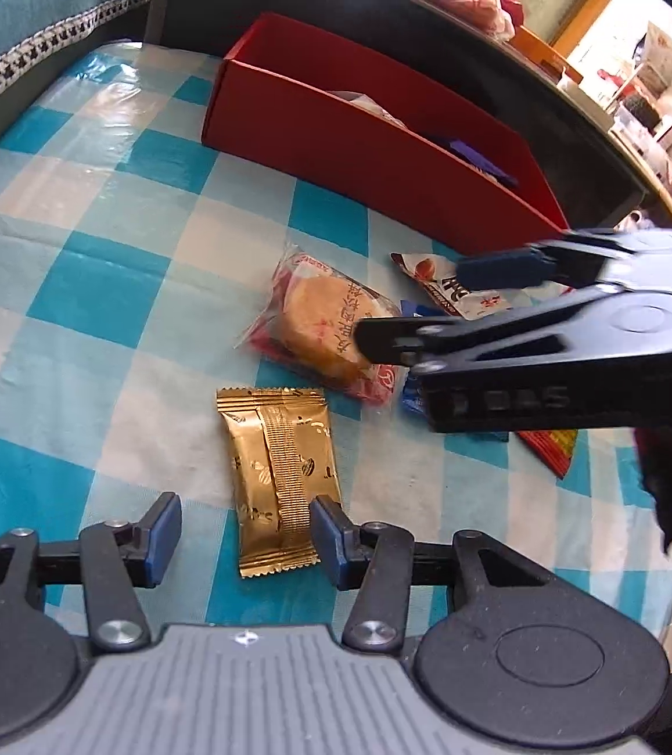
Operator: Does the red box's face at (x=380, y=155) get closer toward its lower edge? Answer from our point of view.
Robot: no
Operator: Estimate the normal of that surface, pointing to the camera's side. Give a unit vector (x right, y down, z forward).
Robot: (-0.09, 0.86, -0.50)
